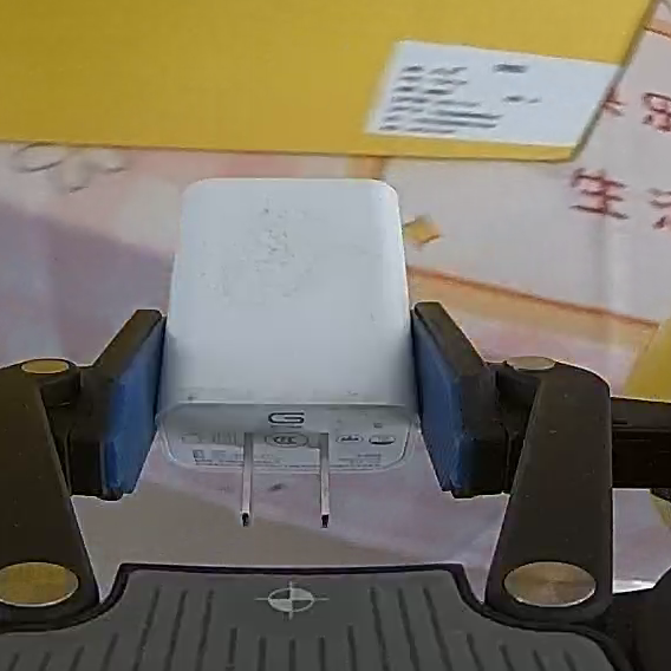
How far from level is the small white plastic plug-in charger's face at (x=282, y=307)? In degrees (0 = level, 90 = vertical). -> 12 deg
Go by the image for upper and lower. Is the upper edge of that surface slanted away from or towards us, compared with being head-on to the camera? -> away from us
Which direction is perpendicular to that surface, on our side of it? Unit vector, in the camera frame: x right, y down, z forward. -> x=0.01, y=-0.44, z=-0.90
